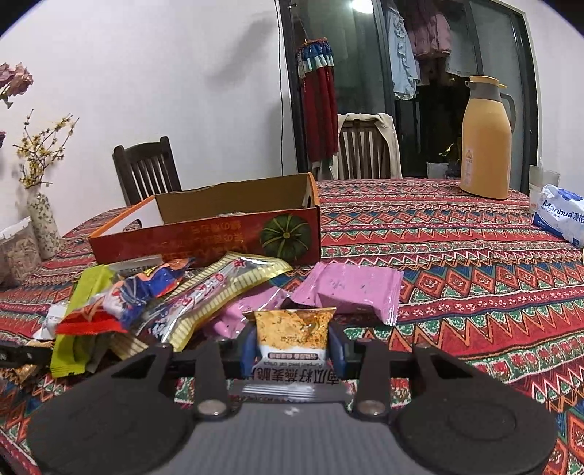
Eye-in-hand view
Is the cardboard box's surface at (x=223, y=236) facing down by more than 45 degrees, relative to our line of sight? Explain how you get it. Normal (right, down, forward): (-0.01, 0.42, -0.91)
Result: No
